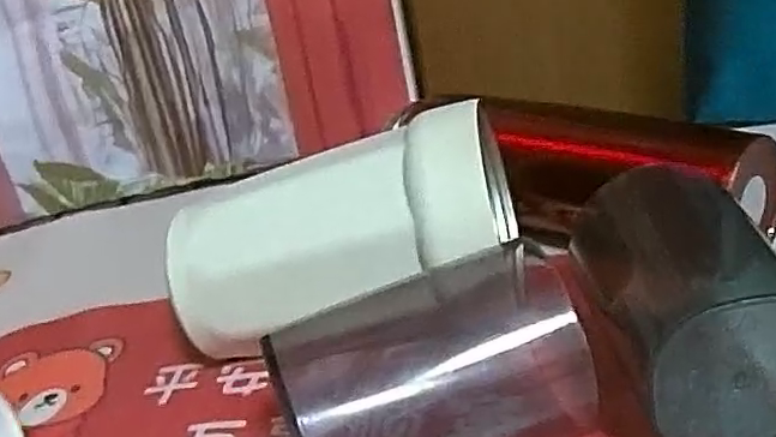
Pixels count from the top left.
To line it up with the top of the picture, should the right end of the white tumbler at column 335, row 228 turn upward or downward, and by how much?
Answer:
Turn it downward by 24°.
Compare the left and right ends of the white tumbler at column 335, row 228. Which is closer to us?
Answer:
The right end.
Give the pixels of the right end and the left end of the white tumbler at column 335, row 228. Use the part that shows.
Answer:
column 503, row 159 and column 171, row 306
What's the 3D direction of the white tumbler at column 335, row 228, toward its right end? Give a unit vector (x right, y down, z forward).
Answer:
[0.89, -0.37, -0.27]
